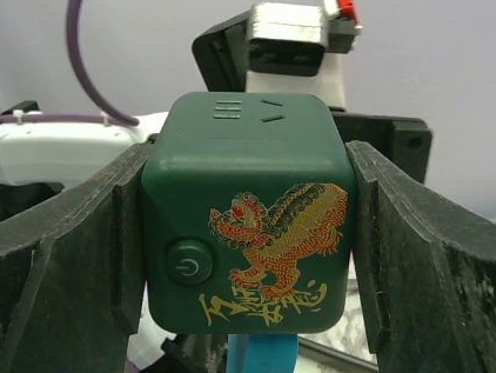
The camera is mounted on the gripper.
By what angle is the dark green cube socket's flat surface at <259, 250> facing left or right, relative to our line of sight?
0°
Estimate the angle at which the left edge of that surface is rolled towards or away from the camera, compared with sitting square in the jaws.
towards the camera by 1°
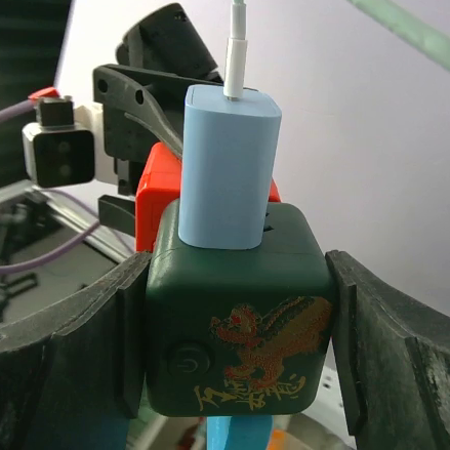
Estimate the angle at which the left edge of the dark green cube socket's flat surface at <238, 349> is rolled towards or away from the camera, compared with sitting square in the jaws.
towards the camera by 4°
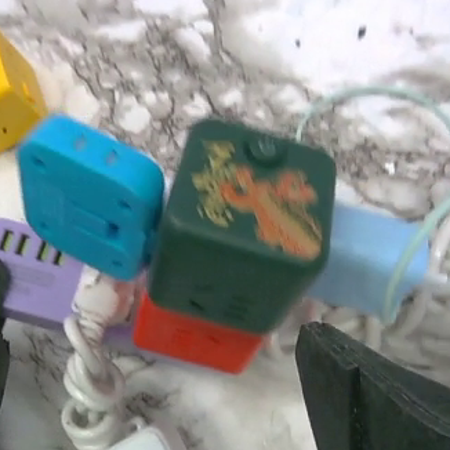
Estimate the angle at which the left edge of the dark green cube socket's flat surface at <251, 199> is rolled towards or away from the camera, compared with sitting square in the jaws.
towards the camera by 3°
